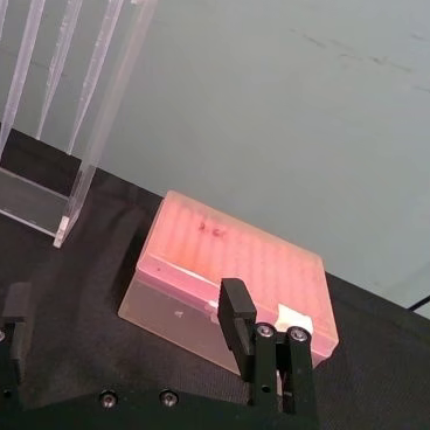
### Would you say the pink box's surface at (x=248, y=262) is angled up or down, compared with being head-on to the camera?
up

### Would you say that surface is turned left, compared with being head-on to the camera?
no

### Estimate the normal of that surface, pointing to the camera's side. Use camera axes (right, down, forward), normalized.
[0.39, -0.74, -0.55]

